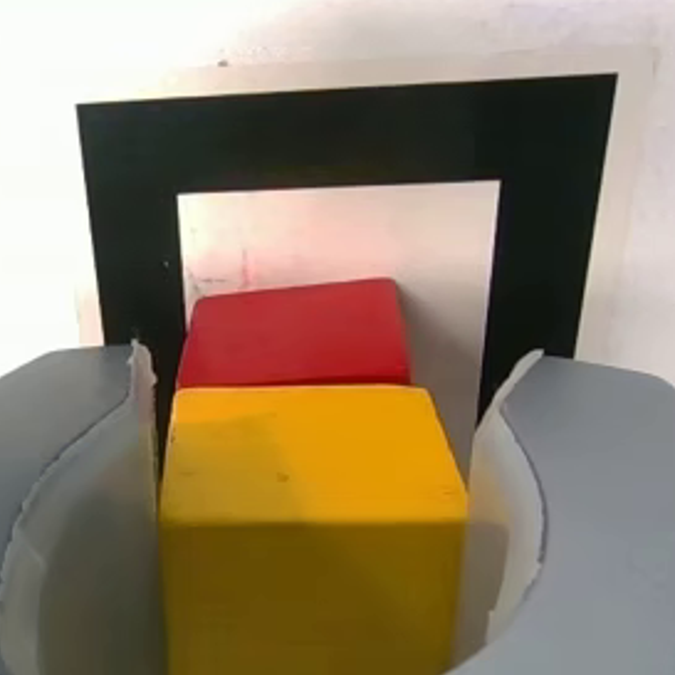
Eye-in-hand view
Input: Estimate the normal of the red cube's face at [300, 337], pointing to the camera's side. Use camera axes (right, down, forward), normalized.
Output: (-0.05, -0.88, -0.47)
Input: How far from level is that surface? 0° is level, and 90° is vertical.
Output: 88 degrees
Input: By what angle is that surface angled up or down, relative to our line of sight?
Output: 62 degrees up
